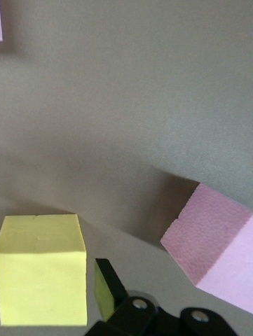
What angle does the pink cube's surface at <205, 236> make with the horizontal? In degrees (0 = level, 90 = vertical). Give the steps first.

Normal (right, down, forward): [-0.82, -0.43, -0.37]
Up: [0.26, 0.25, -0.93]
Result: 89°

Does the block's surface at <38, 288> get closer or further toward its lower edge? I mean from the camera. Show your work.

Normal (right, down, forward): [0.27, 0.24, -0.93]
Result: further

